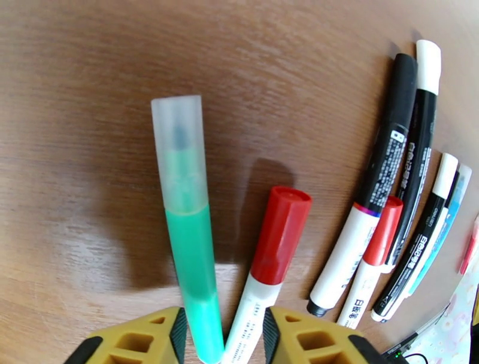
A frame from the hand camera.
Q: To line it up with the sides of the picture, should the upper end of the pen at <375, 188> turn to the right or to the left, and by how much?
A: turn it left by 20 degrees
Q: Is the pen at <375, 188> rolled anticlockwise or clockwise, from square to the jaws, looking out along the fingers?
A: clockwise
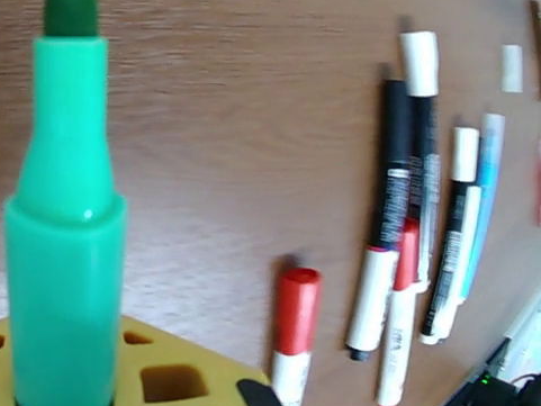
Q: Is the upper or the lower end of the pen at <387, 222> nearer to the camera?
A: upper
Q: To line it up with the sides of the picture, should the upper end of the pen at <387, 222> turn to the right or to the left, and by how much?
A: turn it left by 8 degrees
